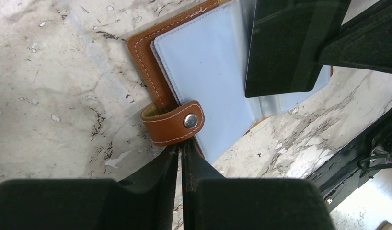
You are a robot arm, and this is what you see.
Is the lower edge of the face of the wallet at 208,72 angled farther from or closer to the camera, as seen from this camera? Farther from the camera.
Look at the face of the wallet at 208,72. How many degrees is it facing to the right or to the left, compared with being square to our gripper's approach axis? To the right by 33 degrees.
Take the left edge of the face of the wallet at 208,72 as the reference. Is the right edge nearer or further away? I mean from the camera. Further away.
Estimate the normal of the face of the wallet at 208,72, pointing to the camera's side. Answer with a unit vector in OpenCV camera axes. (0.52, 0.30, -0.80)
